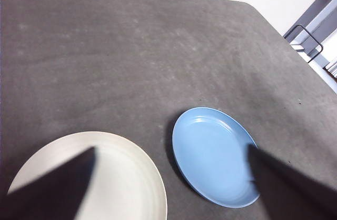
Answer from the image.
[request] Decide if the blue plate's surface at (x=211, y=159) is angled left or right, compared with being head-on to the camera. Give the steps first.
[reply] Normal (right, down, forward): [0.42, -0.57, -0.70]
Result: right
